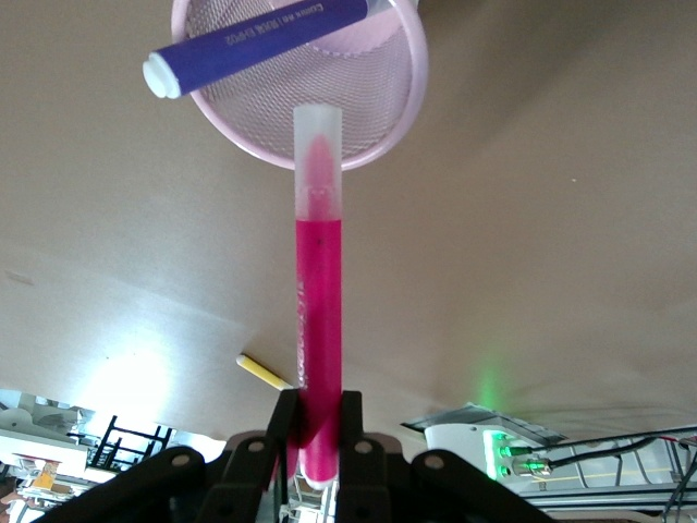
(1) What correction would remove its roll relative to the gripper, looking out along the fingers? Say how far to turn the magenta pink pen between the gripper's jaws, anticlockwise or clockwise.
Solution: 0°
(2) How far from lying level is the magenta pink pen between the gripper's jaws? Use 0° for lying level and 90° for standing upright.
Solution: 44°
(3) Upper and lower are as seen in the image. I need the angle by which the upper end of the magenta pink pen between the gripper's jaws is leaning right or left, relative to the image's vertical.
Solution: 1° left
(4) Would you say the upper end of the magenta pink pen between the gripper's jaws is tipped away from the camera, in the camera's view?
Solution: no
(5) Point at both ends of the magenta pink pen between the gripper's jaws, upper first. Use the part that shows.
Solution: (315, 105) and (322, 488)
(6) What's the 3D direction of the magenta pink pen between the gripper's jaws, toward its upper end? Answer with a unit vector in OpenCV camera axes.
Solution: x=-0.01, y=-0.99, z=-0.16
